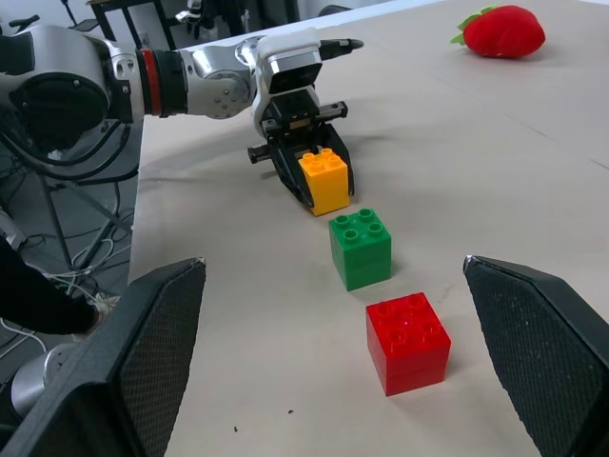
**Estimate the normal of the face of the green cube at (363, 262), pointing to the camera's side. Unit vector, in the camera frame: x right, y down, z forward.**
(0.24, 0.59, -0.77)

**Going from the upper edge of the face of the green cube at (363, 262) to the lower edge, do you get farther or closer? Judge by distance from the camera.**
farther

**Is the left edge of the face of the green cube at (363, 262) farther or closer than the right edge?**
closer

